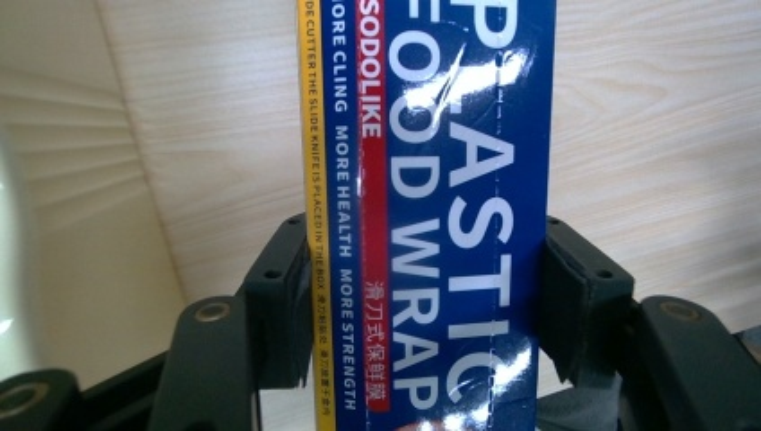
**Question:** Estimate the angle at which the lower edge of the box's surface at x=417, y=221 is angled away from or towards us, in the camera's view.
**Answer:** 8° away

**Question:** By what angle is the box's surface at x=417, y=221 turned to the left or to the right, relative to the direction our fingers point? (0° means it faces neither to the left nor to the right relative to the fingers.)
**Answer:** 4° right

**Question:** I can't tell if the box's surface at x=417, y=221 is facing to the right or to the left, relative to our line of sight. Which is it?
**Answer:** right

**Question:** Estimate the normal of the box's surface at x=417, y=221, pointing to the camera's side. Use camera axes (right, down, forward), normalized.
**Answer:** [0.07, 0.12, -0.99]

